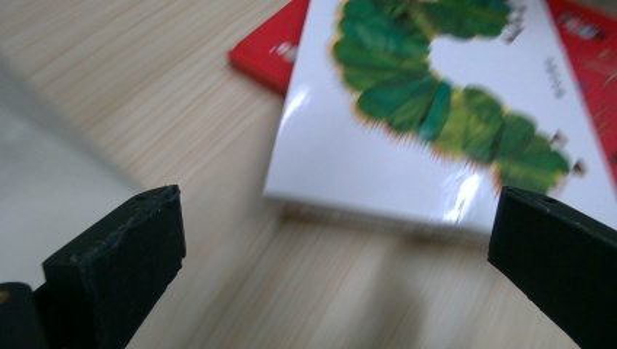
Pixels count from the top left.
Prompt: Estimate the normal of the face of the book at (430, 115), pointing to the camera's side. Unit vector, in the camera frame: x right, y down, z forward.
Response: x=0.08, y=-0.47, z=-0.88

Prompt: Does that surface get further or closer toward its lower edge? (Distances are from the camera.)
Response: closer

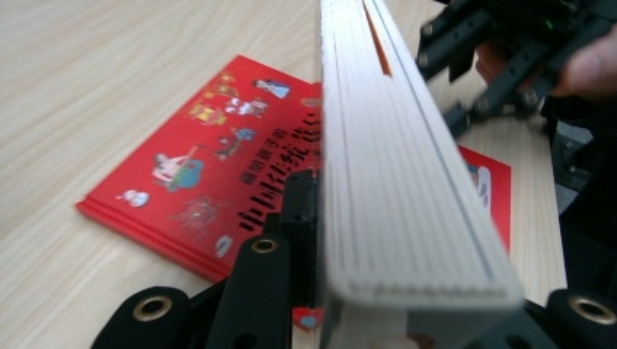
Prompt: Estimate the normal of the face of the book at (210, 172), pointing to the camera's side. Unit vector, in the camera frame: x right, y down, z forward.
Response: x=0.16, y=-0.58, z=-0.80

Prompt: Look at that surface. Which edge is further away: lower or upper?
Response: the upper edge

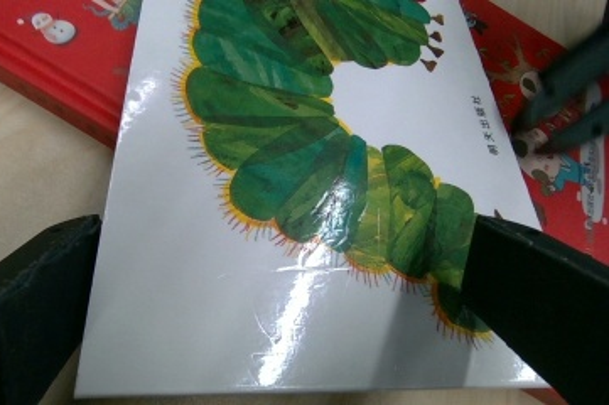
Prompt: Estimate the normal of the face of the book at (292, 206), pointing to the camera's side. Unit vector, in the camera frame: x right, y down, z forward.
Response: x=0.36, y=-0.39, z=-0.85

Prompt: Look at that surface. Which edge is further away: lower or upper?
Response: the upper edge

